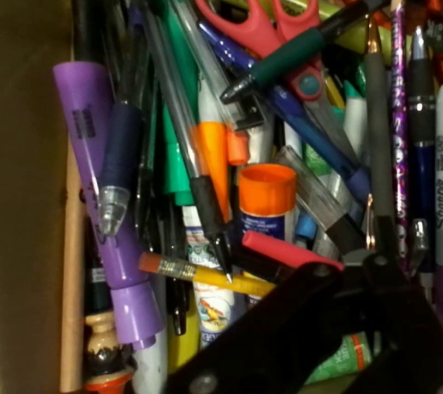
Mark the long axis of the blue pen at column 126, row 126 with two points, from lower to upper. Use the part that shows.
column 107, row 236 and column 145, row 11

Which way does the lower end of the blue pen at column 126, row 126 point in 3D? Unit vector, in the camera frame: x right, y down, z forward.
(-0.03, 0.88, -0.48)

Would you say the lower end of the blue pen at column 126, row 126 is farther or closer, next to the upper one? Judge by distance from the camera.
closer

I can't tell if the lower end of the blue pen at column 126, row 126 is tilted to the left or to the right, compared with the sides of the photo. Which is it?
left

